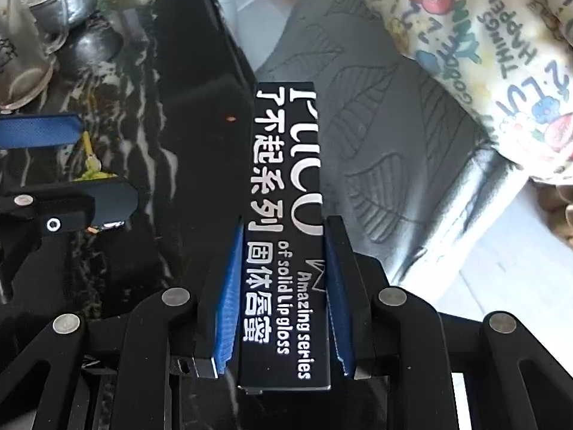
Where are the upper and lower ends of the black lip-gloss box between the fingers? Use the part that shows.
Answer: <282, 82> and <283, 392>
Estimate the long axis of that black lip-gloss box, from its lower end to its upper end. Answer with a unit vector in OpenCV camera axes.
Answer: [-0.01, -0.91, 0.42]
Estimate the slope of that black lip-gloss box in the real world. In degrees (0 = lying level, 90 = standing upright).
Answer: 3°
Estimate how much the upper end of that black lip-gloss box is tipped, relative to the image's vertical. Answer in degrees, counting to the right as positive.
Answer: 0
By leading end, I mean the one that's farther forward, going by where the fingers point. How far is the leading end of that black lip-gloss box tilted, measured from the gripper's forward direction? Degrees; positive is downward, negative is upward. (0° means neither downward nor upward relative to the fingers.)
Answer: -37
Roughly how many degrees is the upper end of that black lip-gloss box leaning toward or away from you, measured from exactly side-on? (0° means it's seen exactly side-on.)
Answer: Away by 26°
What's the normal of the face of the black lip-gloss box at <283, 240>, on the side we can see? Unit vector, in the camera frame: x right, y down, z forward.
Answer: [0.00, -0.42, -0.91]
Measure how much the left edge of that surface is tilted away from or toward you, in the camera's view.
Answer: 0°
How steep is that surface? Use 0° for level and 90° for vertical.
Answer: 7°
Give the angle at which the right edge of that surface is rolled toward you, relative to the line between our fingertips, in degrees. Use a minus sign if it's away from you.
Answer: 1
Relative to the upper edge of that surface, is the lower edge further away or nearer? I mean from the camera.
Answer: Nearer
